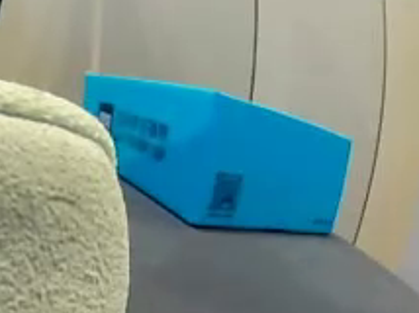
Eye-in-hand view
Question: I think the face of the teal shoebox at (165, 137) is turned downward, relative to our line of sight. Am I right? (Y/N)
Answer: N

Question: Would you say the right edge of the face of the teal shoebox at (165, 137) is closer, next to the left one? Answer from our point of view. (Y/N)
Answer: Y

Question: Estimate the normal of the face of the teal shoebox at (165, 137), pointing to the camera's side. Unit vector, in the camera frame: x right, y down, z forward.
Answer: (-0.75, -0.11, -0.65)

